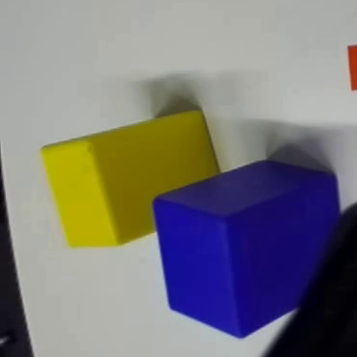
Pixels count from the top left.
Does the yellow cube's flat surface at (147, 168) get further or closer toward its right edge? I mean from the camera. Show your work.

Normal (right, down, forward): x=0.42, y=-0.08, z=-0.90
Result: further

